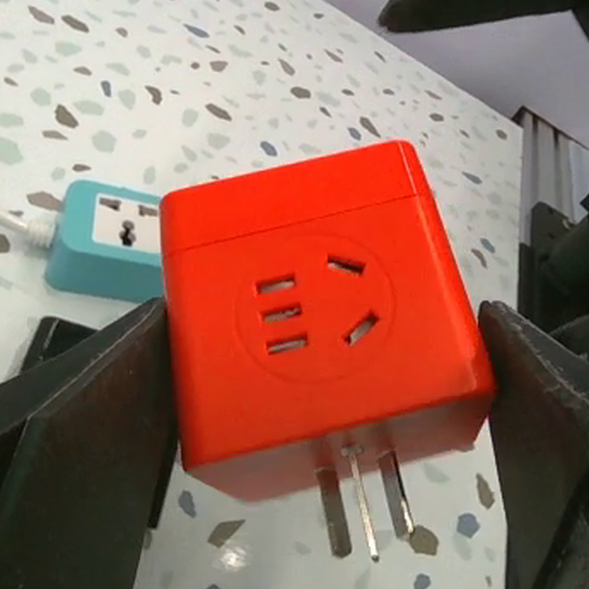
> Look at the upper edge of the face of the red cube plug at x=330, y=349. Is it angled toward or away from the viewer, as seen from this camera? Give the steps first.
Normal (right, down, forward): (-0.14, -0.41, -0.90)
Result: Away.
